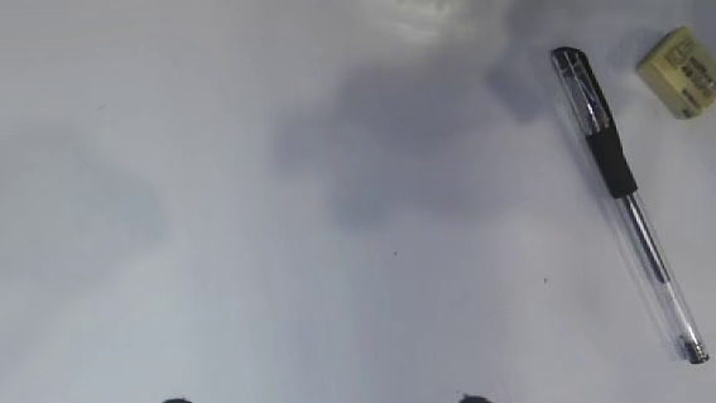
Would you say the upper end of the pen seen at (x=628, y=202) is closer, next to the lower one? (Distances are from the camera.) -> Yep.
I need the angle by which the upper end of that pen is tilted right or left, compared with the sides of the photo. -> 23° left.
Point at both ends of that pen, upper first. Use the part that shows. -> (x=563, y=45) and (x=697, y=364)
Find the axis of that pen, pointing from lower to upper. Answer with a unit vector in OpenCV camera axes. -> [-0.45, -0.89, -0.09]
